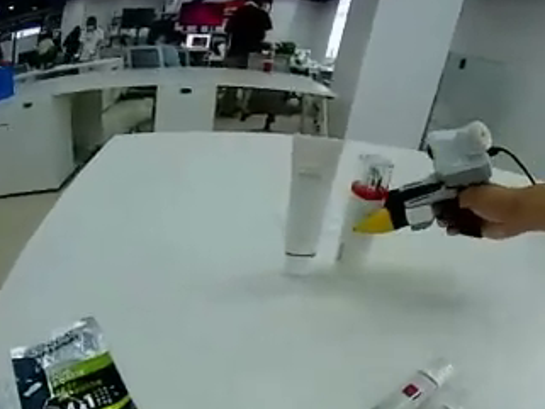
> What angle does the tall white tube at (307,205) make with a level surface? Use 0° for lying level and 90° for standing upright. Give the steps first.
Ends: upper (318,136); lower (296,275)
Axis, lower to upper (right, down, forward): x=0.09, y=-0.91, z=-0.40
Up: x=0.10, y=-0.90, z=-0.43
Result: 88 deg
